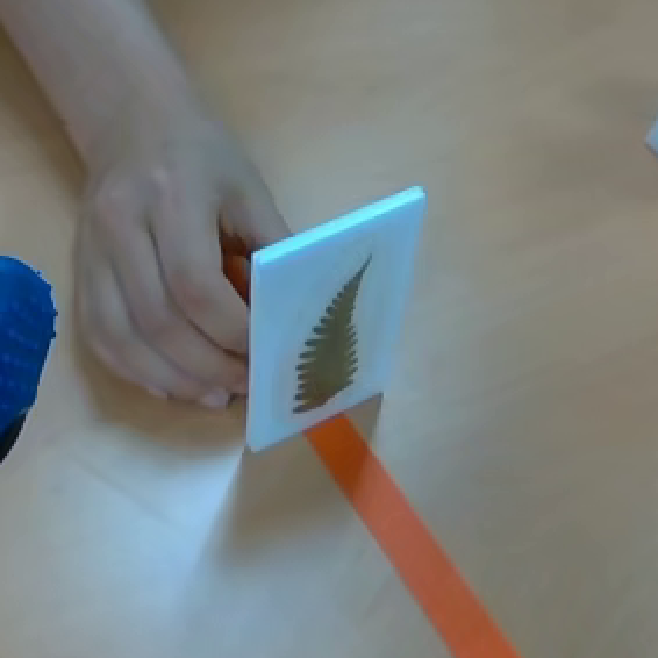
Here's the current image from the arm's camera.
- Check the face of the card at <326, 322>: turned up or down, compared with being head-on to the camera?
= down
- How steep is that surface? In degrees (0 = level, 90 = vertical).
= 84°
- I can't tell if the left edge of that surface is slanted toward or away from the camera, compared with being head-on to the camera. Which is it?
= toward
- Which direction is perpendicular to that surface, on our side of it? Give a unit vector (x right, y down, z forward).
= [0.56, 0.64, -0.52]
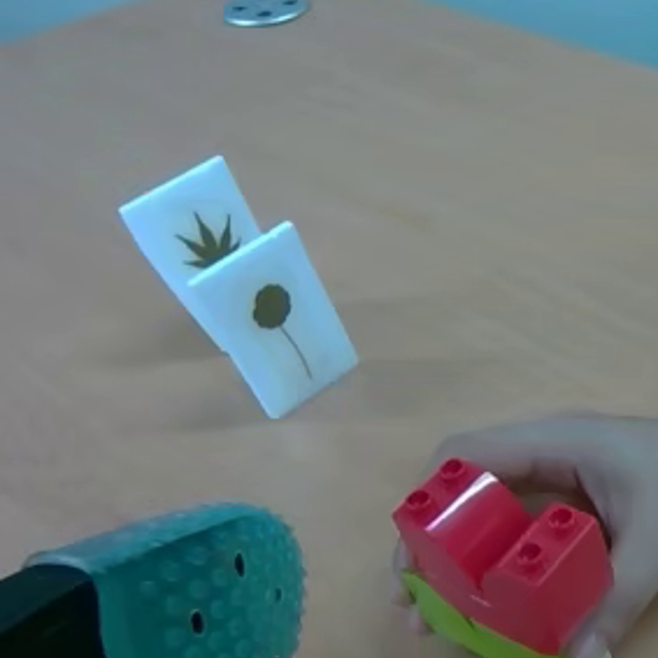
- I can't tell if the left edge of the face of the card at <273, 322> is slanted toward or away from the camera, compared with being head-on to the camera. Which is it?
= toward
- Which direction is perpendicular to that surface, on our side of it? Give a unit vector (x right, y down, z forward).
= [0.57, 0.34, -0.74]
